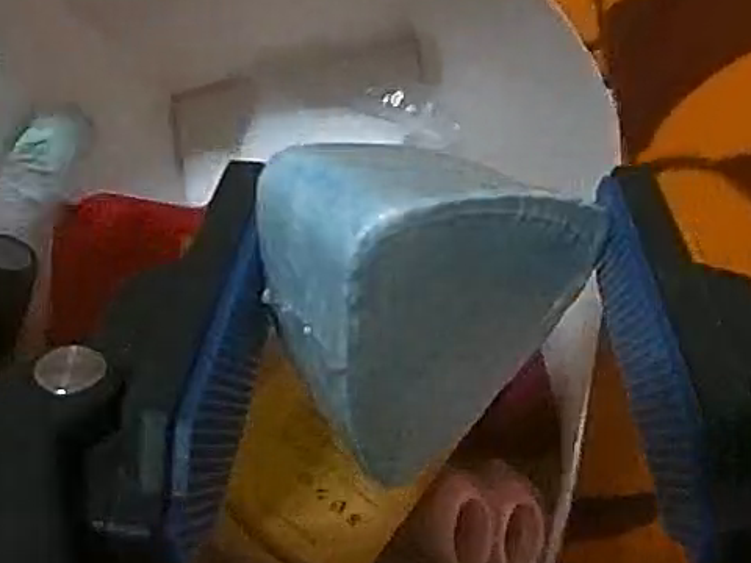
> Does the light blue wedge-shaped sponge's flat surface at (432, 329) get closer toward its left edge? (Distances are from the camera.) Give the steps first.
Normal (right, down, forward): (0.53, 0.58, -0.62)
Result: Yes.
